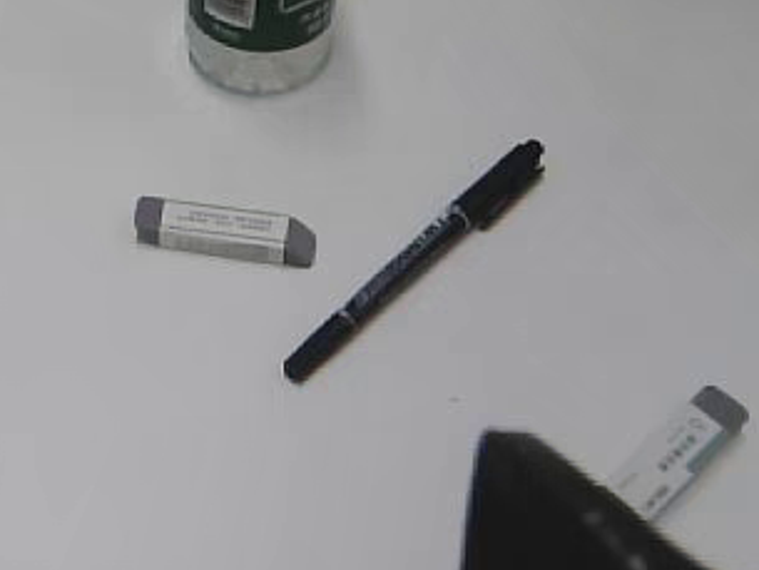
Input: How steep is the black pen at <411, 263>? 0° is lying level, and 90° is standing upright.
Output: 1 degree.
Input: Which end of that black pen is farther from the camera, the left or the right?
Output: Right.
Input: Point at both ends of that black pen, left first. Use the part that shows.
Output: <284, 374> and <543, 147>
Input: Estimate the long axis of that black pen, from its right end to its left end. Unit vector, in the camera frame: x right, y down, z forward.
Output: [-0.64, 0.58, -0.51]
